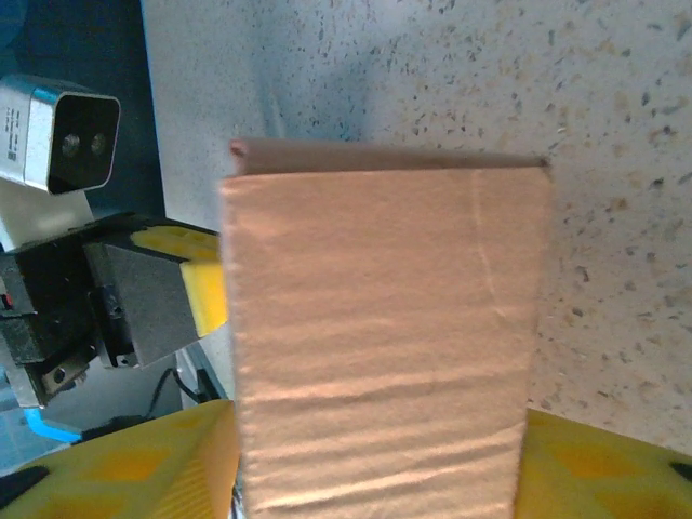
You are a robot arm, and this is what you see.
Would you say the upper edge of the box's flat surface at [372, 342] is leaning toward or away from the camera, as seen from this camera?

toward the camera

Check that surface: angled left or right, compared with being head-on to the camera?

right

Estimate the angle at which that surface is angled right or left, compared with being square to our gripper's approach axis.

right by 8°

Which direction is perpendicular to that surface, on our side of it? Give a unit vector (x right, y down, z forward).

(0.12, 0.23, -0.97)

